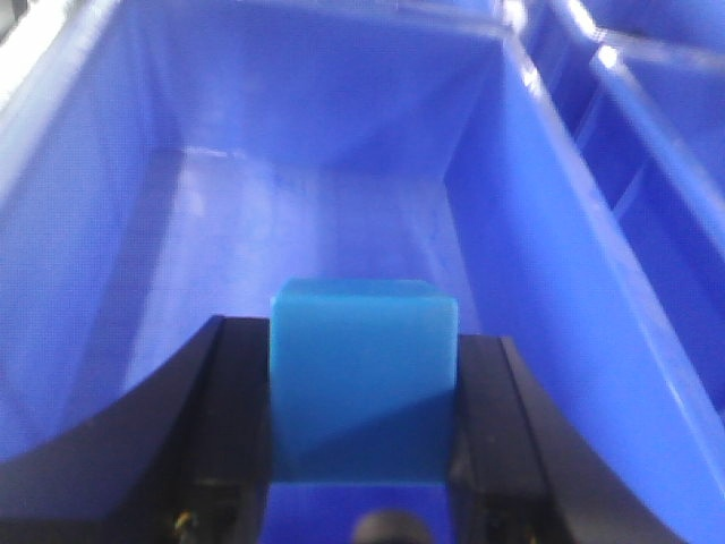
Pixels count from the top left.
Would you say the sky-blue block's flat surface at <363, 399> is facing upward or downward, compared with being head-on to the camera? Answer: down
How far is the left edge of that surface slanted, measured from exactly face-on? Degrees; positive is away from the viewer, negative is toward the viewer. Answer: -7
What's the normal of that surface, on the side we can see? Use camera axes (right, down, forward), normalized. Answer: x=0.11, y=0.25, z=-0.96
